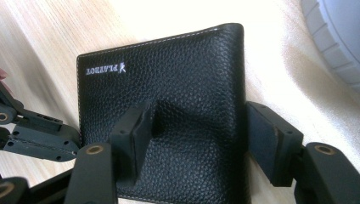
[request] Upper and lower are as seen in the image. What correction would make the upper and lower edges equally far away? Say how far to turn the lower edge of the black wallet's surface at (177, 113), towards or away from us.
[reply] turn it 6° towards us
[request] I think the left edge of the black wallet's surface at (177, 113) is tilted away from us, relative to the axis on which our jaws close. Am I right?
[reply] yep
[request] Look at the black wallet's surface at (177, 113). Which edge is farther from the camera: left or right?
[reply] left
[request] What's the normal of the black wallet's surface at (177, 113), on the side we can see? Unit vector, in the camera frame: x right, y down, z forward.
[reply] [-0.36, 0.05, -0.93]
